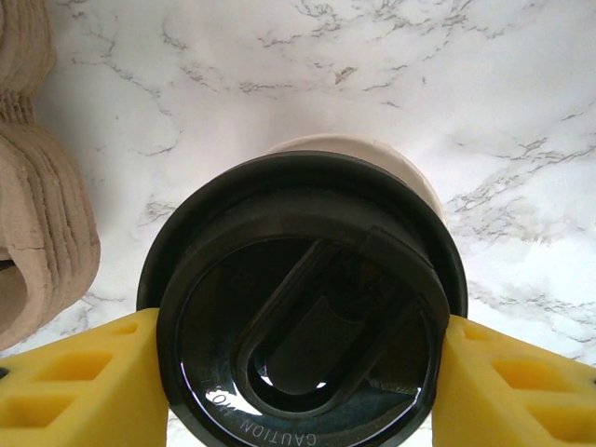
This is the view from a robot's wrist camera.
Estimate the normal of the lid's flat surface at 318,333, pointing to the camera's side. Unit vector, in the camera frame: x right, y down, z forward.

[-0.03, 0.26, -0.97]

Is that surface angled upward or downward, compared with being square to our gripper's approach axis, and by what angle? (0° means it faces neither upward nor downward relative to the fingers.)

upward by 15 deg

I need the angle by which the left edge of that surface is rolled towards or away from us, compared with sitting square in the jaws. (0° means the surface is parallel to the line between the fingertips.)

away from us by 1 deg

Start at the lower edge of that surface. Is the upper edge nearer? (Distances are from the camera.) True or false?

true

